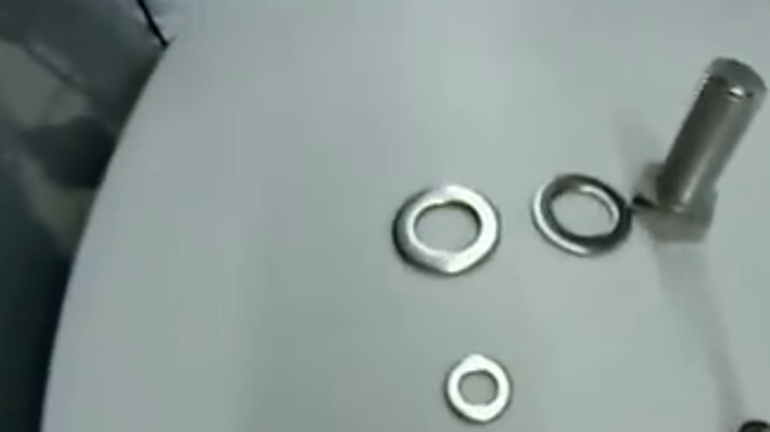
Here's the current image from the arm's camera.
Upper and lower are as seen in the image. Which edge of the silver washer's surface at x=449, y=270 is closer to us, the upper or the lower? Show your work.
Normal (right, down, forward): (-0.15, -0.64, -0.76)
Result: Lower.
